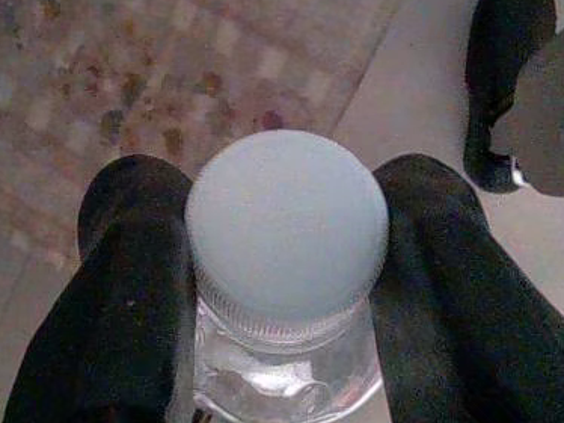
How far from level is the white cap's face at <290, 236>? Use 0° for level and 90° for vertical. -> 40 degrees
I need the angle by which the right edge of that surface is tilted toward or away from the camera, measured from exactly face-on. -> 3 degrees away
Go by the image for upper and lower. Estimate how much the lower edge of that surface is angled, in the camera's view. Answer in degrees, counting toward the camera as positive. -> 16
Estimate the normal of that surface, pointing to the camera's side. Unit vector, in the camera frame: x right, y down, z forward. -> x=0.04, y=-0.31, z=-0.95
